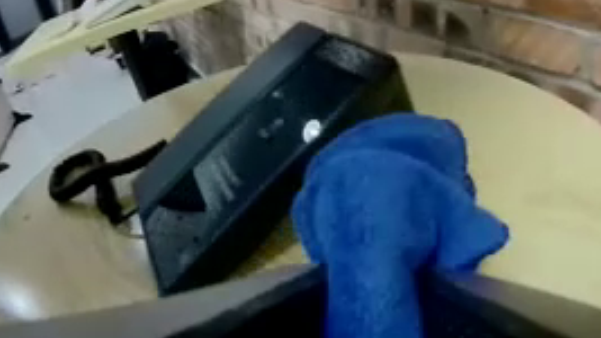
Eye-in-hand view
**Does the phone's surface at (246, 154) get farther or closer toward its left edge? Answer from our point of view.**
Farther

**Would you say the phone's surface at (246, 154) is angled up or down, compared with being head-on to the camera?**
Up

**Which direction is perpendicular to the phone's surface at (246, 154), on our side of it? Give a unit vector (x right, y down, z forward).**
[-0.52, -0.47, -0.71]

